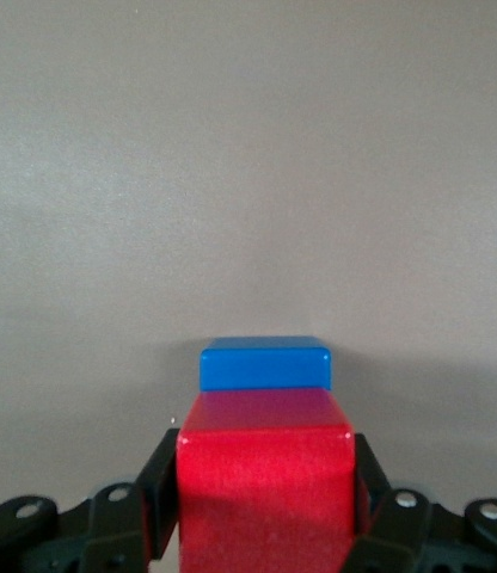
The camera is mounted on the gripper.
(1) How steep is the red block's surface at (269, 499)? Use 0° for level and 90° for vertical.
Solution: 0 degrees
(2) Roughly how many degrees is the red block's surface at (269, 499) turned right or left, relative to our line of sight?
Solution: 0 degrees
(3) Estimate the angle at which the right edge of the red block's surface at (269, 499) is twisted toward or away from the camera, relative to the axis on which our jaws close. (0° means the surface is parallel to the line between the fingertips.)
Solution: 4 degrees away from the camera
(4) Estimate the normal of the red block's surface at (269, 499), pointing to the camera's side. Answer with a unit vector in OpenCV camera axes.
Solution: (-0.04, 0.00, -1.00)
